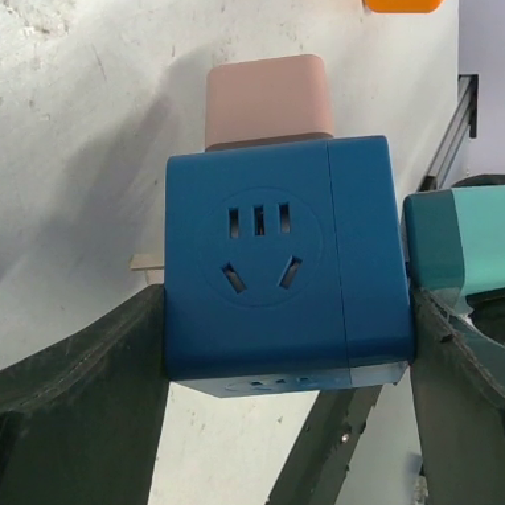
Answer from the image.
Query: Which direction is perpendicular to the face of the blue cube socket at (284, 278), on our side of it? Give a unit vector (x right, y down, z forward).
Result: x=-0.16, y=-0.33, z=-0.93
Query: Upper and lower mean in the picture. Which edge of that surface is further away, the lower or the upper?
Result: Upper
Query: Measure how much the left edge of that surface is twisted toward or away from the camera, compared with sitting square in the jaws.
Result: 3° away
